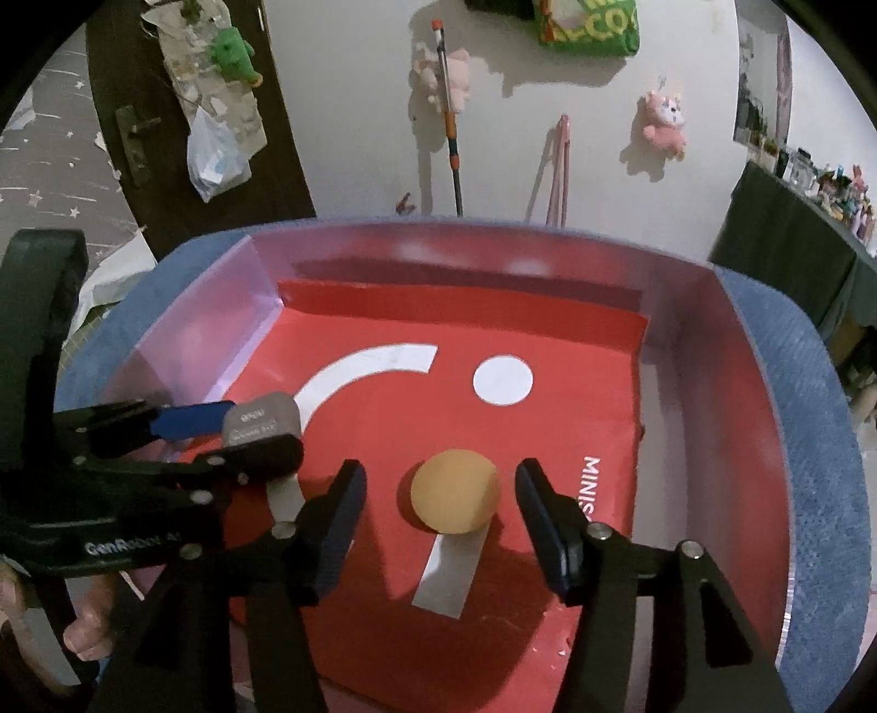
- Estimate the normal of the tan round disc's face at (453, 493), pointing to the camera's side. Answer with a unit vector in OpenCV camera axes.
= [-0.17, -0.67, -0.73]
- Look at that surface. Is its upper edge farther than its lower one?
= Yes
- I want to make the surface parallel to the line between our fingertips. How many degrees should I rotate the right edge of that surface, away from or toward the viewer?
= Turn it away from the viewer by 10°
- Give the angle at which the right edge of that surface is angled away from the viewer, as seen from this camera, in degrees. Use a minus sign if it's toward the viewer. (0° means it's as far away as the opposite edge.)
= -8
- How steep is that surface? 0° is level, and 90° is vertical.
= 2°
